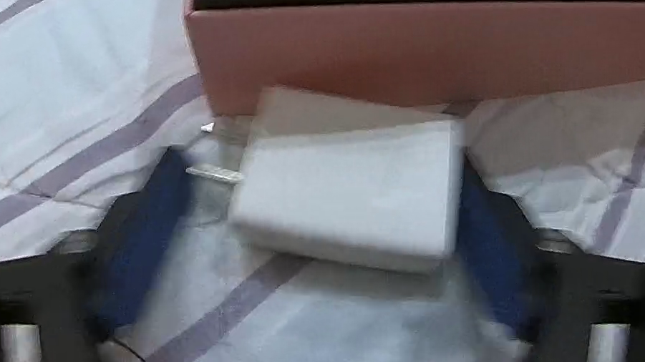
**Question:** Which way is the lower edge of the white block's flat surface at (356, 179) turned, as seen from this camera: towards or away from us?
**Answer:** towards us

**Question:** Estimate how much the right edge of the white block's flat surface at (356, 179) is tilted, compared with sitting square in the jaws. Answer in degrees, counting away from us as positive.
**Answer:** 1

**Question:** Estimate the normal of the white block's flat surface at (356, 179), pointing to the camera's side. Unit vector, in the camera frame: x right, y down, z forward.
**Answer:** x=0.05, y=-0.31, z=-0.95

